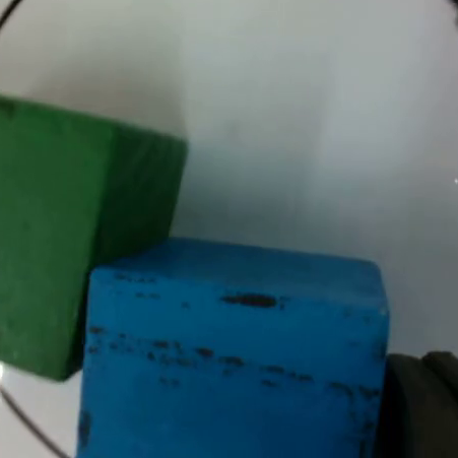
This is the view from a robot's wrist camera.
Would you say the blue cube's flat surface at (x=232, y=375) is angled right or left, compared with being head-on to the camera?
left
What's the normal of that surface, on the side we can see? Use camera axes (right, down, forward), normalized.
x=-0.15, y=0.03, z=-0.99
